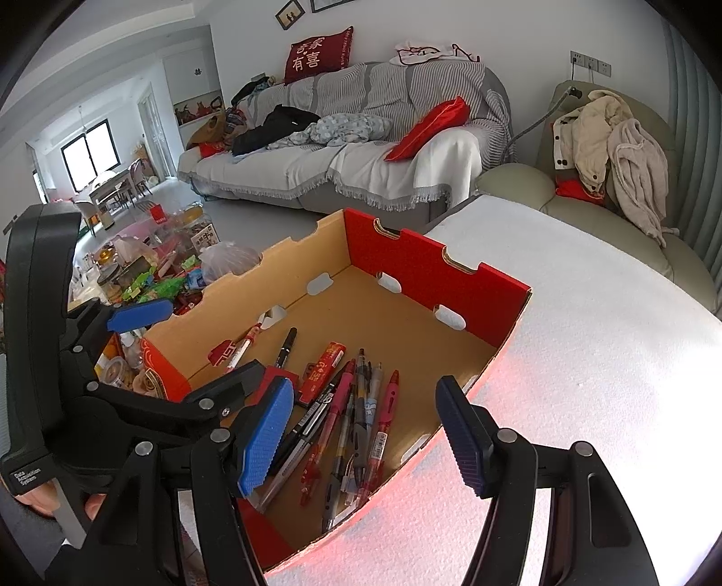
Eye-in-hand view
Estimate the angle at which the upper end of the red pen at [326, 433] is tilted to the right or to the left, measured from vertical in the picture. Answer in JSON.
{"direction": "right", "degrees": 21}

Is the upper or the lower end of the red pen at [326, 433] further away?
the upper end

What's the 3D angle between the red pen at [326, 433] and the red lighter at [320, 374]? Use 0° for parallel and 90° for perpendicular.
10°

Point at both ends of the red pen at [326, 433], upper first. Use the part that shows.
[353, 359] and [298, 504]

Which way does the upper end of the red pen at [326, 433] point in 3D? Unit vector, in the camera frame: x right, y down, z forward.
(0.31, -0.73, 0.61)

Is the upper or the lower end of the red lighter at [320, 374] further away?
the upper end

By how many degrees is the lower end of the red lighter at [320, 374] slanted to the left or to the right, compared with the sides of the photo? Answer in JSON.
{"direction": "left", "degrees": 33}

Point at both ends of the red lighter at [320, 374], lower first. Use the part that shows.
[300, 405] and [340, 343]

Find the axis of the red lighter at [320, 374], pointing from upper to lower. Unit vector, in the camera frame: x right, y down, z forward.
(-0.45, 0.64, -0.62)

